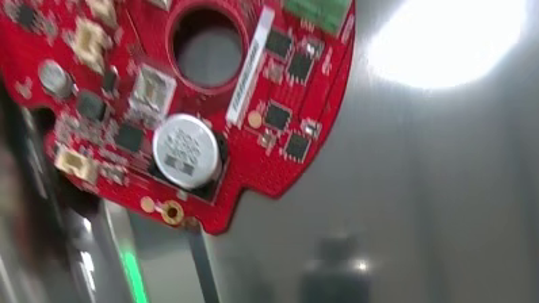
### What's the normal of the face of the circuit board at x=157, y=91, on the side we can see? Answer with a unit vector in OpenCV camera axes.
[0.02, -0.15, -0.99]

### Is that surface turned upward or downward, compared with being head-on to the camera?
up

